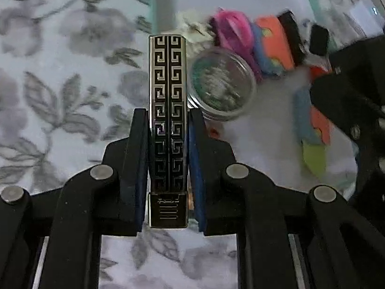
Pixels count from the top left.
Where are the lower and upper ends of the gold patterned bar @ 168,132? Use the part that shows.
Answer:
168,228 and 168,34
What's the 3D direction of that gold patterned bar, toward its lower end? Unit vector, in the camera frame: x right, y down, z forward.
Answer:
[0.02, 1.00, -0.03]
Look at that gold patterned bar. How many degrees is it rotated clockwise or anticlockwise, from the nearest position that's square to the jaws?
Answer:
0 deg
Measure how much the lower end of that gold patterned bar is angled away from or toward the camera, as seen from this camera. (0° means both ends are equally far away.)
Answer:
5 deg toward
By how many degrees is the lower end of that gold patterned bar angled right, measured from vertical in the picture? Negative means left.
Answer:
0
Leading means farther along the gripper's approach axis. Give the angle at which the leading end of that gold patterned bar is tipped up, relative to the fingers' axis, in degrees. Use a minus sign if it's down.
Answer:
53
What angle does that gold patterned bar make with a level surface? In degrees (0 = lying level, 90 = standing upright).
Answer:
9 deg
